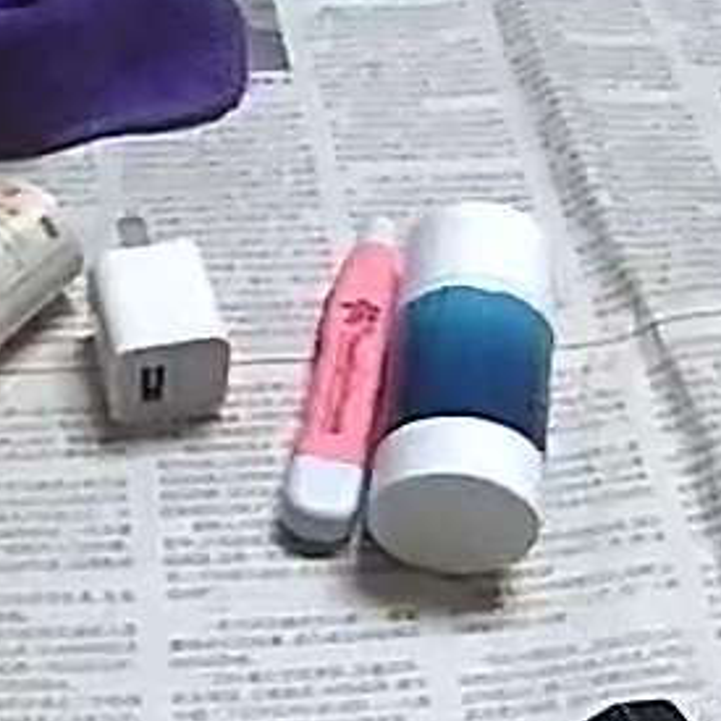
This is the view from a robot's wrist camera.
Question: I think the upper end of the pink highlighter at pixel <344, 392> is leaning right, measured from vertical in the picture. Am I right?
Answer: yes

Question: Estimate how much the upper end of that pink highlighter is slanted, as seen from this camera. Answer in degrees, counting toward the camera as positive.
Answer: -38

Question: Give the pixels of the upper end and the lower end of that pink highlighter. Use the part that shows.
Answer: <373, 231> and <310, 552>

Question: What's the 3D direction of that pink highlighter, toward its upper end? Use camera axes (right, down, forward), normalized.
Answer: (0.14, -0.77, 0.63)

